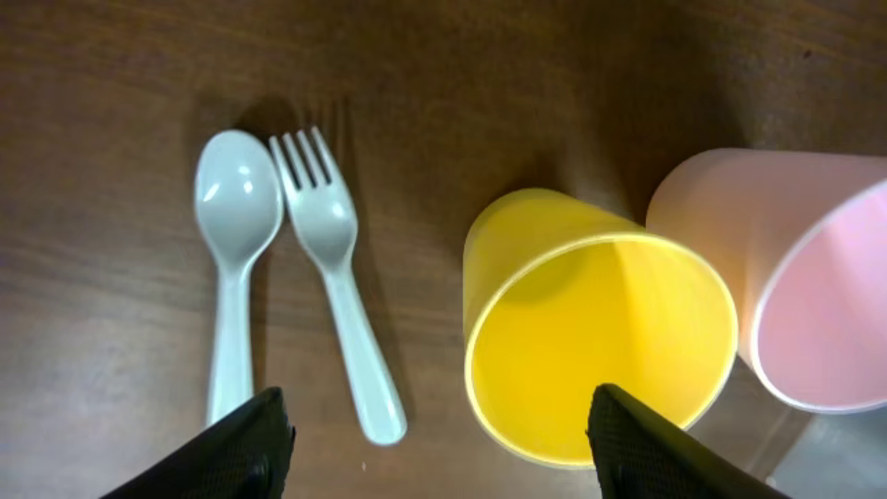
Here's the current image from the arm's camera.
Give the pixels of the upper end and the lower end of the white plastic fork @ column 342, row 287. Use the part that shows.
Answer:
column 298, row 131 and column 387, row 446
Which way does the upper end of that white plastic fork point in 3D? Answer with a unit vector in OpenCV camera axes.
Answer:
[-0.16, -0.90, -0.40]
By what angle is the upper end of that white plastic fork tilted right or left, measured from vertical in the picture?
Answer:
16 degrees left
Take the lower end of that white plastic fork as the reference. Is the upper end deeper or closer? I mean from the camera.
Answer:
Closer
